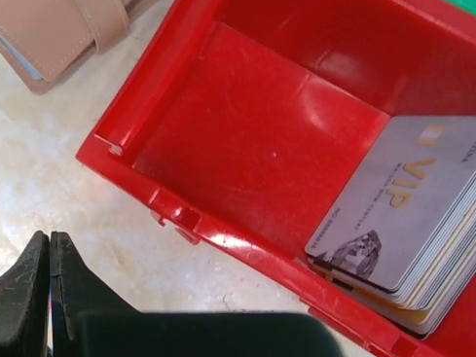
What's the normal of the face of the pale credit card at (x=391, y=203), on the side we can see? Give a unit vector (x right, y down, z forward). (-0.70, -0.53, -0.47)
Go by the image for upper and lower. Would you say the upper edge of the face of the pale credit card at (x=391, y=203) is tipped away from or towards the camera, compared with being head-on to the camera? away from the camera
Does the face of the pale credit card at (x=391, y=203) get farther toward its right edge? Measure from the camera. no
